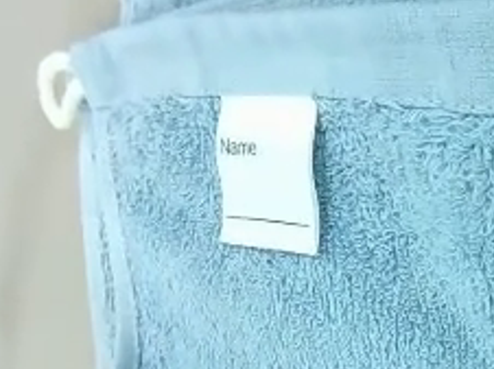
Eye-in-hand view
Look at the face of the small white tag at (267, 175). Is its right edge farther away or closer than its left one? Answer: closer
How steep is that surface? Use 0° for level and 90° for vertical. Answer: 2 degrees
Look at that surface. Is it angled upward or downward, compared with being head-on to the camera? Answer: down
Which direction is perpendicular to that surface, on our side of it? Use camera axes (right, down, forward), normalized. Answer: [-0.70, 0.13, -0.71]
